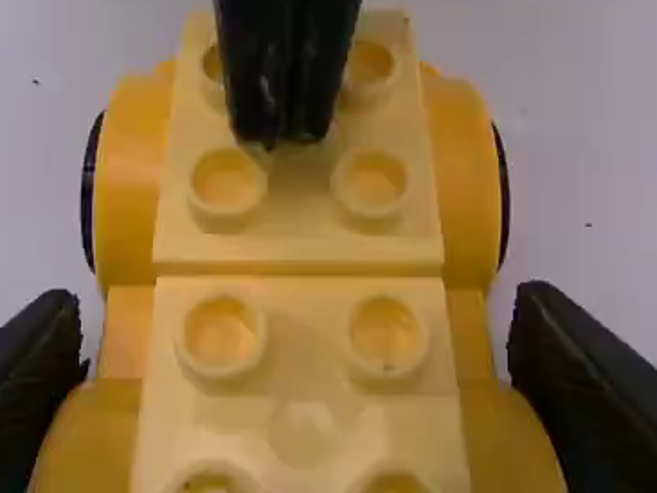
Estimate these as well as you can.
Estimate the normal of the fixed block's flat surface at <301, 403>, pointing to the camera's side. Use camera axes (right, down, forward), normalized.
[0.04, -0.41, -0.91]
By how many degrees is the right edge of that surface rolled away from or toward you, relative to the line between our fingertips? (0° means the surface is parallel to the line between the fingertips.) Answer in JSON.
{"direction": "away", "degrees": 1}
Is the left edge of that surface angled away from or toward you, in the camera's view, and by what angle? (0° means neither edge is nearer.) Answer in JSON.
{"direction": "toward", "degrees": 1}
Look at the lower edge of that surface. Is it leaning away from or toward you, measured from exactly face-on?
toward
